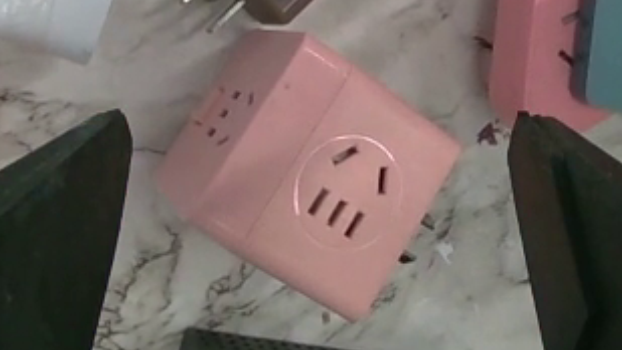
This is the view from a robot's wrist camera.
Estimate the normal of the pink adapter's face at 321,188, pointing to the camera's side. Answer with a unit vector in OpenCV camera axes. x=0.34, y=0.19, z=-0.92
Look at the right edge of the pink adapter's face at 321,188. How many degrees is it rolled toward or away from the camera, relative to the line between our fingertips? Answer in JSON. {"direction": "away", "degrees": 23}
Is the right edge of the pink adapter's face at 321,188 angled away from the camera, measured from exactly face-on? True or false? True
